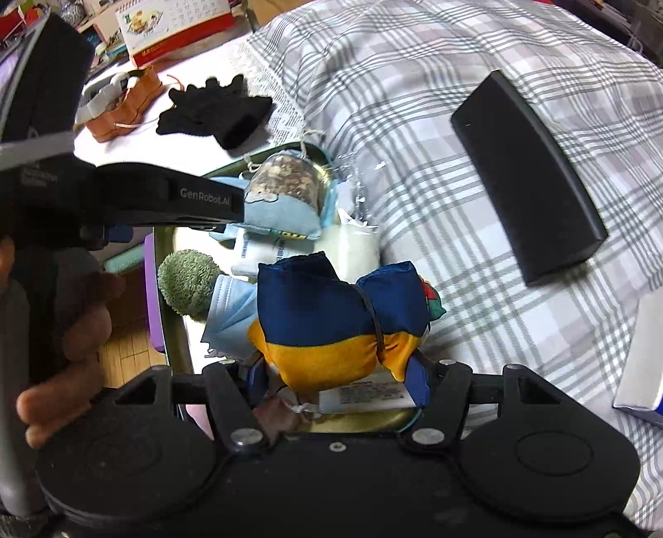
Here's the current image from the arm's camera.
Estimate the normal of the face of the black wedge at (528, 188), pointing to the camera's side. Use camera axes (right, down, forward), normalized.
[-0.92, 0.05, -0.40]

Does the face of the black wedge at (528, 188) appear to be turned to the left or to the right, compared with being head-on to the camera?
to the left

